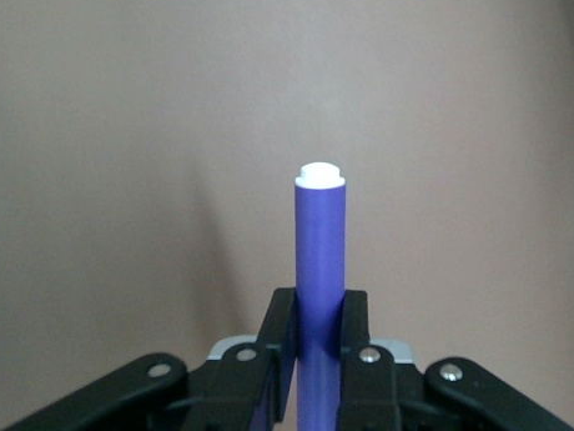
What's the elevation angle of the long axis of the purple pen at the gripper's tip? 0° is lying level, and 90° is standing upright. 6°.
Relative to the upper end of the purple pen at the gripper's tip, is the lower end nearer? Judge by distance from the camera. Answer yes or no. No.
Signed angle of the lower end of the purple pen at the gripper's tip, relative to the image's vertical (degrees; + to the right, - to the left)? -1
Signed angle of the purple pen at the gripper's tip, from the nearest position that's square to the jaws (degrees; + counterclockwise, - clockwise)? -3
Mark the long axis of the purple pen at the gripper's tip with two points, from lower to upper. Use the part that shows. [317, 430] and [322, 162]
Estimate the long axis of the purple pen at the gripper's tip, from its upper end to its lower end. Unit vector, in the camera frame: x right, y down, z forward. [-0.01, 0.97, 0.23]
